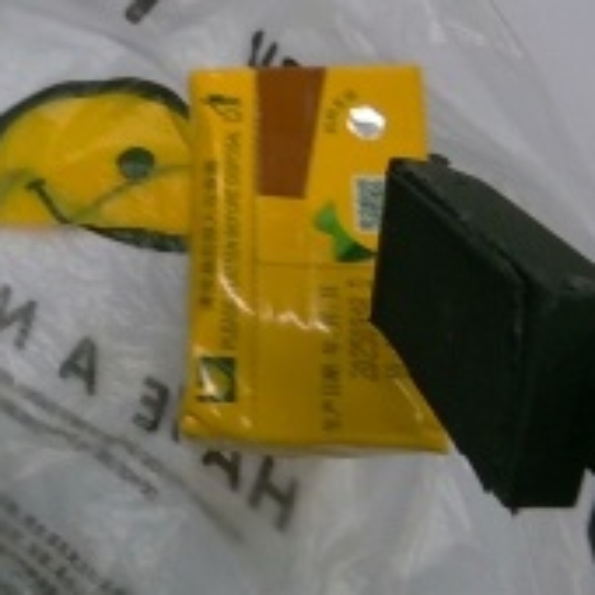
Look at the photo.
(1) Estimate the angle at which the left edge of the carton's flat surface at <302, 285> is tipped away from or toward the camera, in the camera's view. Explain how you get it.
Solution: Normal (right, down, forward): [0.03, 0.05, -1.00]
Result: Toward by 2 degrees
